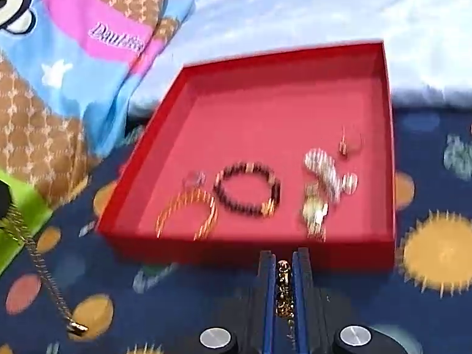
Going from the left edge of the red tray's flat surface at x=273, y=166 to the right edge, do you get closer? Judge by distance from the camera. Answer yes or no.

yes

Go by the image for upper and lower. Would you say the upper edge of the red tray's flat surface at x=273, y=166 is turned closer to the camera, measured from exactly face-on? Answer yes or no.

no

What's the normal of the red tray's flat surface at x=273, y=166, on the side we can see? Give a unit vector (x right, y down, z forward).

[-0.32, -0.64, -0.70]

